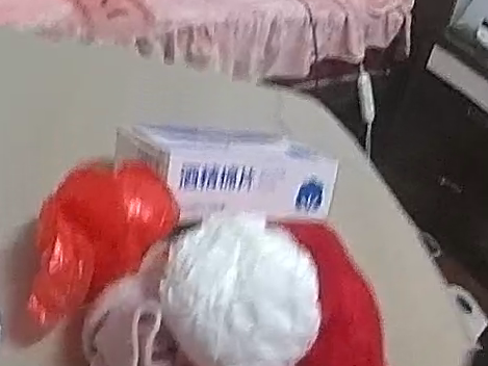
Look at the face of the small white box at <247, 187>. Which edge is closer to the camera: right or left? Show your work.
Normal (right, down, forward): (0.57, 0.14, -0.81)
Result: the left edge
